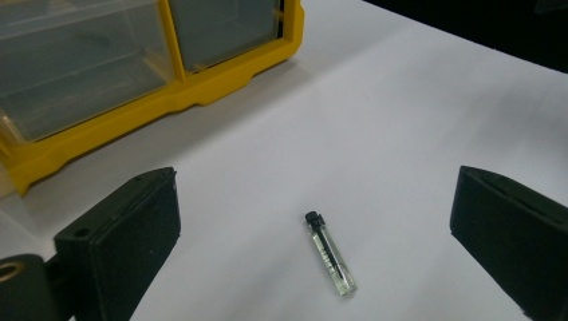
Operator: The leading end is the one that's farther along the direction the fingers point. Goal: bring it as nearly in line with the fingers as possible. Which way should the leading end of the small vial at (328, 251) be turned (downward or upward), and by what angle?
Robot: turn it downward by 34°
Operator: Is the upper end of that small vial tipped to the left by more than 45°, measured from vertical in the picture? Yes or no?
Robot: no
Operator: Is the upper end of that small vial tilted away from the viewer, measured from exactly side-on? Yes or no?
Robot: yes
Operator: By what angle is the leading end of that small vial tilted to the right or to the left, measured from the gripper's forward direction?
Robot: to the left by 23°
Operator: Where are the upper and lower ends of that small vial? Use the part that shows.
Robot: (310, 212) and (349, 294)
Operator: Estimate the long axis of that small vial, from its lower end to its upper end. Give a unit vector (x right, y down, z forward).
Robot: x=-0.34, y=-0.74, z=0.59
